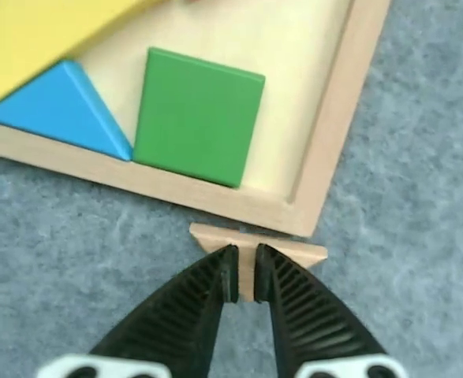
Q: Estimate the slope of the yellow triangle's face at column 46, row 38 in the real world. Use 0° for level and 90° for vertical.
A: 2 degrees.
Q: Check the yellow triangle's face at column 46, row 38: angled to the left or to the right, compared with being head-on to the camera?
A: Left.
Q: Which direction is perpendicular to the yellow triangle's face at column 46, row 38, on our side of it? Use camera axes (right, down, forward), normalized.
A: x=-0.16, y=0.26, z=-0.95
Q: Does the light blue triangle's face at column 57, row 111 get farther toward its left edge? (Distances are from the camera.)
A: Yes.
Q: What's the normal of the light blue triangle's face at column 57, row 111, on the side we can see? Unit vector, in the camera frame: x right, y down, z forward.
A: x=-0.11, y=0.27, z=-0.96
